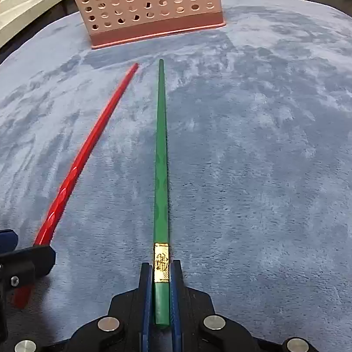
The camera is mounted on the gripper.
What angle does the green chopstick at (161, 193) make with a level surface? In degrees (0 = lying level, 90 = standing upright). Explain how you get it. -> Ends: upper (161, 59); lower (161, 327)
Axis, lower to upper (right, down, forward): [-0.03, -0.75, 0.66]
Up: [-0.15, -0.62, -0.77]
Result: 2 degrees
